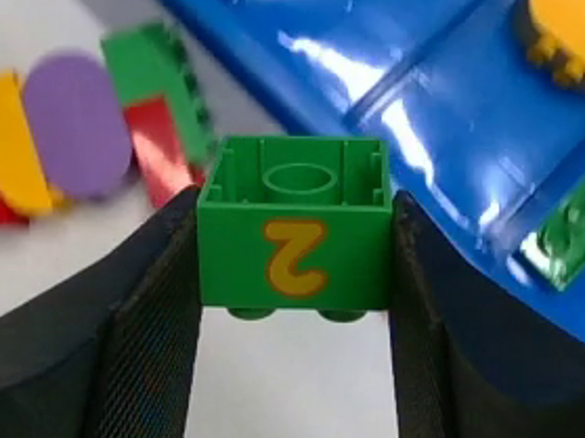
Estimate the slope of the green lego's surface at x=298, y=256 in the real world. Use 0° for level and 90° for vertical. 24°.
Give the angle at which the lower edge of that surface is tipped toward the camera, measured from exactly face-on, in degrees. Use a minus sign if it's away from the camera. -23
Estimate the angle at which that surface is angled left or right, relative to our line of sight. 3° left.
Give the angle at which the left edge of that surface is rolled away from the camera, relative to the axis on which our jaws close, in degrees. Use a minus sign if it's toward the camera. 0
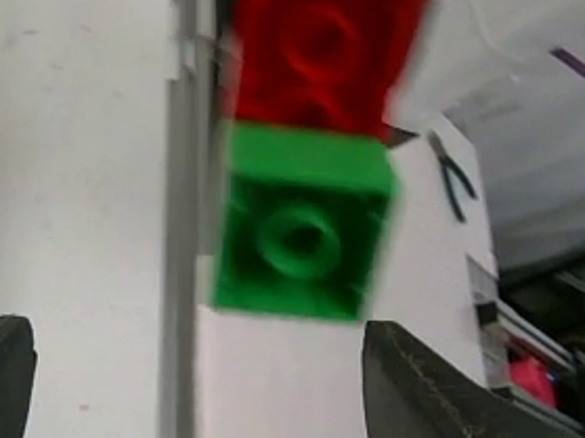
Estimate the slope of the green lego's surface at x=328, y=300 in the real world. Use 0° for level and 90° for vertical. 67°.
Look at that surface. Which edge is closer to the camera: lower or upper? Upper.
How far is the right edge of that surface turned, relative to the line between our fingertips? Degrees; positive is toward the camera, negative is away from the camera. -1
